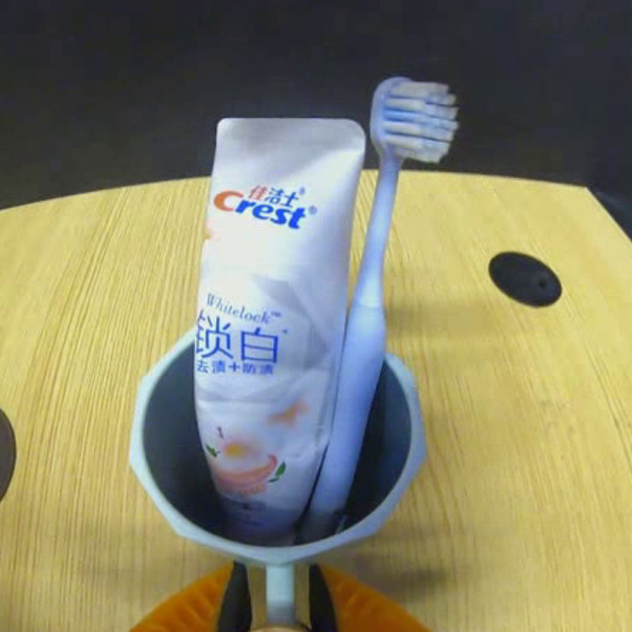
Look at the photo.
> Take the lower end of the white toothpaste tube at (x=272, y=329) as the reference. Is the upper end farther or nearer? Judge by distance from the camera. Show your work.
Ends: upper (x=287, y=115); lower (x=257, y=544)
Axis, lower to upper (right, down, forward): (0.09, -0.95, -0.28)
Result: nearer
